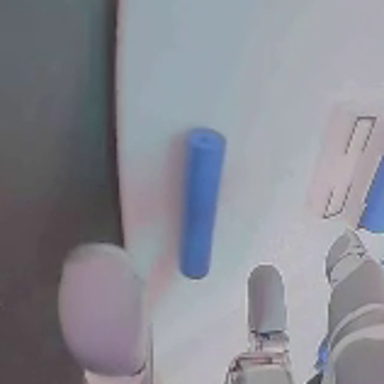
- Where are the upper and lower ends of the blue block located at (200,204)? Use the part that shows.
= (208,129) and (195,278)
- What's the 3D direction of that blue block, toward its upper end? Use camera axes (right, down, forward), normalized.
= [0.07, -0.86, -0.51]
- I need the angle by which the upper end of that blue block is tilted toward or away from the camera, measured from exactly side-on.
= 33 degrees toward
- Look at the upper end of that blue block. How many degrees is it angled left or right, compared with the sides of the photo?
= 5 degrees right
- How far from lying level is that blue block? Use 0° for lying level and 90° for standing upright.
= 2 degrees
